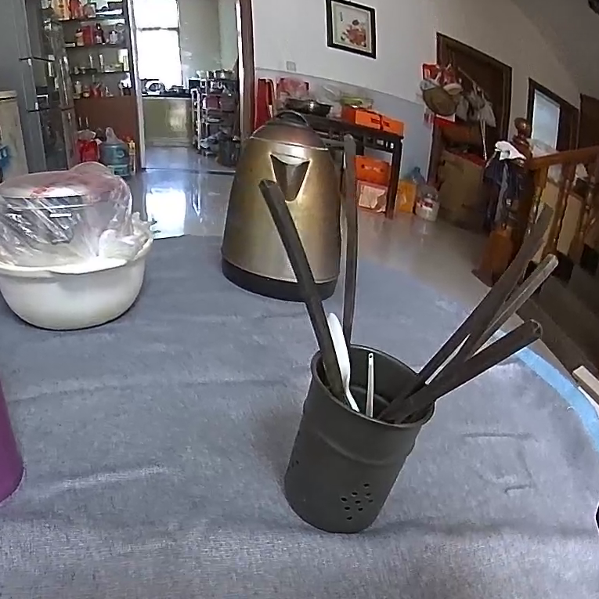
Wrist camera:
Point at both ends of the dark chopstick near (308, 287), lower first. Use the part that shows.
(339, 399) and (265, 178)
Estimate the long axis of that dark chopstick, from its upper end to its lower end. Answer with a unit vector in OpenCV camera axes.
x=0.22, y=0.71, z=0.67
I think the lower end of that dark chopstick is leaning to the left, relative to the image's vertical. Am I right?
No
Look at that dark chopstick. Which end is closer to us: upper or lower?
Upper
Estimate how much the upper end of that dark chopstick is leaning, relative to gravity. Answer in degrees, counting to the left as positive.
22
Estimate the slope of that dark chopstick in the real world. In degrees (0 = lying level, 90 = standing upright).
60 degrees
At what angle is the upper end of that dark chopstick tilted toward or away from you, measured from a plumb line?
22 degrees toward
